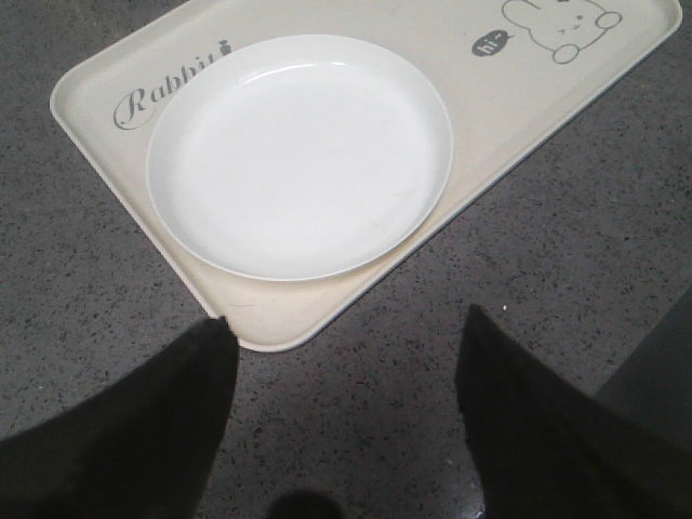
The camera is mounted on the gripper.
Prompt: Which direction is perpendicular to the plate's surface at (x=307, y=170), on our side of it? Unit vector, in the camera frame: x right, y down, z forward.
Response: (-0.10, -0.44, -0.89)

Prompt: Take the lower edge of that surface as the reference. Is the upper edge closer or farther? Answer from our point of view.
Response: Farther.

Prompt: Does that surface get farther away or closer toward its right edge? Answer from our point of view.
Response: Closer.

